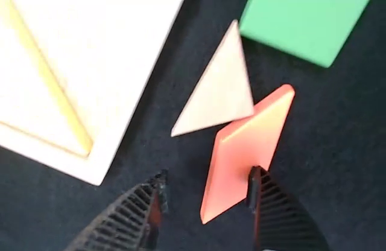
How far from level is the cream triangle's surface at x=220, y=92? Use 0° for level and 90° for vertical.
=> 3°
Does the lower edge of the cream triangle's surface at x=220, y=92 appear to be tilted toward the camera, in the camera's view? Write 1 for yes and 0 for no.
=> 0
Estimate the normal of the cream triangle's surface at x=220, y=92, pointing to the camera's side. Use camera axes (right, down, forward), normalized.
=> x=-0.03, y=0.38, z=-0.92
